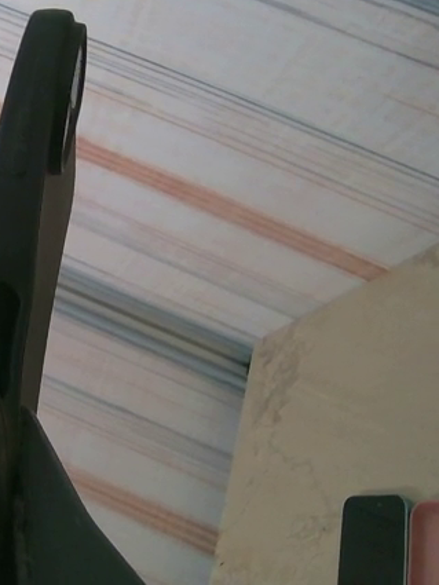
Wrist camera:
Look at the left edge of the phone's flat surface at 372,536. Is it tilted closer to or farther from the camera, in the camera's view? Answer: Farther from the camera
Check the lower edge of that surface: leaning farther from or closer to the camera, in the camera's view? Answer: Closer to the camera
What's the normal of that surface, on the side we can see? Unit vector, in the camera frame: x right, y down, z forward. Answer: x=-0.87, y=-0.37, z=-0.33
